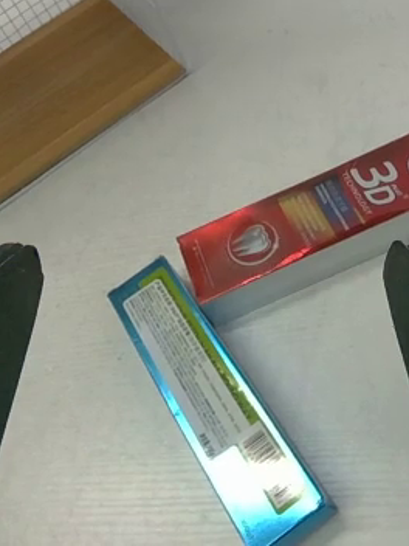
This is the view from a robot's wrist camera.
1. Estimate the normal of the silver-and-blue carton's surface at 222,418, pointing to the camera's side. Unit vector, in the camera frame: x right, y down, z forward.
[-0.28, -0.42, -0.86]
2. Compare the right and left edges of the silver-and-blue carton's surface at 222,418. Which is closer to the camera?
The right edge
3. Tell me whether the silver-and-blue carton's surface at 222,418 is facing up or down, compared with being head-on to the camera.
Up
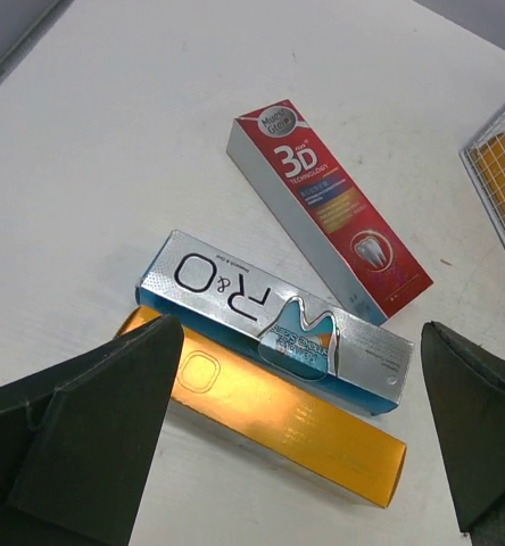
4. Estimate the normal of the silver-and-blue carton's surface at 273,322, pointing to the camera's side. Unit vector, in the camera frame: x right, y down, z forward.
[0.18, -0.35, -0.92]
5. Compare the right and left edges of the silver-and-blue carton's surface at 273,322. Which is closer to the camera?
The left edge
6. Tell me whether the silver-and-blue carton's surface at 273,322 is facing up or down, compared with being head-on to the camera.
Up
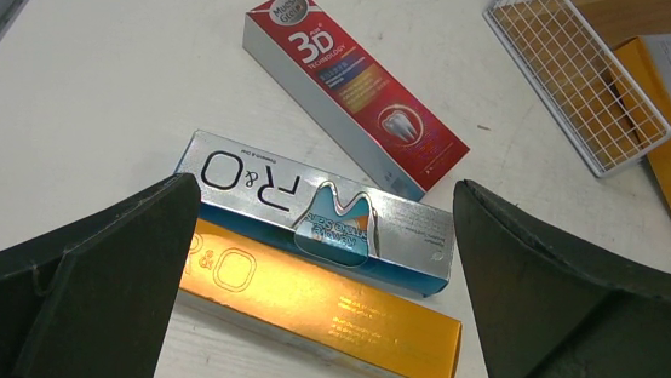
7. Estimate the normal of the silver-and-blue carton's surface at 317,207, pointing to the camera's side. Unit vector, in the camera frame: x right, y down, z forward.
[0.20, -0.34, -0.92]
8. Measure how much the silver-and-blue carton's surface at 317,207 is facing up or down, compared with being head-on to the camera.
Up by 18°
